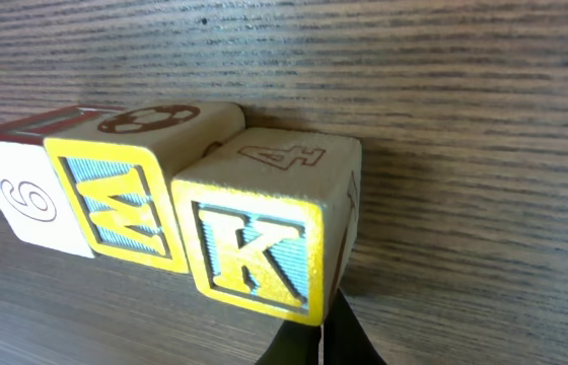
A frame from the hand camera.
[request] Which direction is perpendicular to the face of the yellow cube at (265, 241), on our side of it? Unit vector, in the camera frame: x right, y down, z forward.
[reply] x=-0.36, y=0.44, z=-0.82
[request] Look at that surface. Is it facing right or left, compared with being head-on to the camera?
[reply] Left
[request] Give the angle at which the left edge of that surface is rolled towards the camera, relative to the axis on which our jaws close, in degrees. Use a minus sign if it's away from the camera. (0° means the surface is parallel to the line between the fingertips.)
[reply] -15
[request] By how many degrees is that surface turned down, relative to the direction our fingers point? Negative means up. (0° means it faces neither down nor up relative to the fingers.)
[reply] 3
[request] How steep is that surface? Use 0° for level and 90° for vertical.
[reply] 3°
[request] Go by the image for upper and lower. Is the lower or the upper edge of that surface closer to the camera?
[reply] Upper
